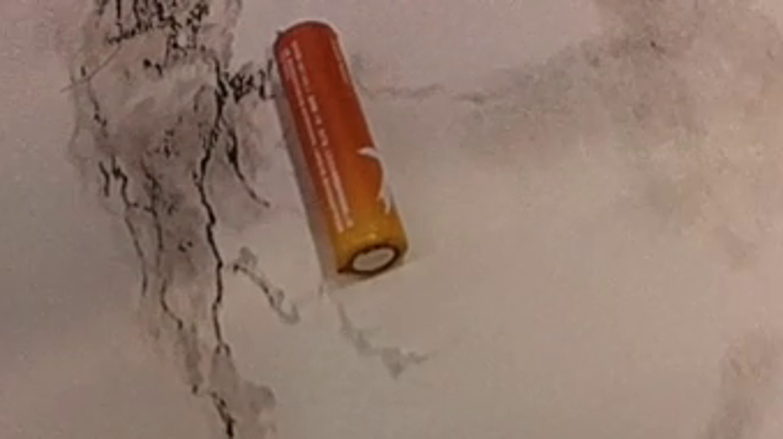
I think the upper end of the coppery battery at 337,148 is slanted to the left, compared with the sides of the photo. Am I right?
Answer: yes
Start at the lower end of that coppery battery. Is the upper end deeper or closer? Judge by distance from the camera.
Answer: deeper
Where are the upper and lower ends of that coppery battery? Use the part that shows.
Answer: 298,24 and 376,272
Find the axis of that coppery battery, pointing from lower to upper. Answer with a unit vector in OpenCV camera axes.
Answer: [-0.28, -0.83, 0.49]
